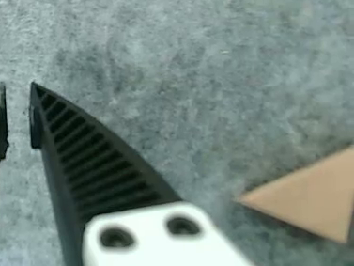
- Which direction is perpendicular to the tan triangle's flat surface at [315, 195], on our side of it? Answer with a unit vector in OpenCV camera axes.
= (0.20, 0.05, -0.98)
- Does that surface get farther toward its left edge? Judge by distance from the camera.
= no
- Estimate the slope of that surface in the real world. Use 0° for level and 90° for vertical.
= 2 degrees
